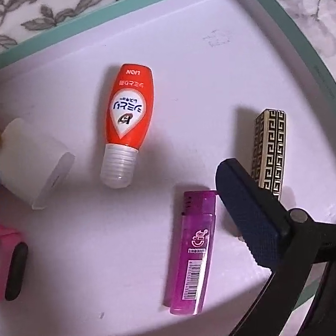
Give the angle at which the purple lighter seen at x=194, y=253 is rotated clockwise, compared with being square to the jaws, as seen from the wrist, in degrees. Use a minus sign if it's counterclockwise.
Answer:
7
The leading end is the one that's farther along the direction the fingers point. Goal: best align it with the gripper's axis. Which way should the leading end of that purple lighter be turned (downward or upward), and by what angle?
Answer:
Turn it downward by 50 degrees.
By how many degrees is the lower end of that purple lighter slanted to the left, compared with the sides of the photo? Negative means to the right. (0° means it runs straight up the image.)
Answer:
7
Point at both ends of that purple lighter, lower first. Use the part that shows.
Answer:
x=184, y=315 and x=199, y=190
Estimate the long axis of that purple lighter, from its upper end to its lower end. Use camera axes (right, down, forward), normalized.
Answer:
(-0.04, 0.99, -0.12)
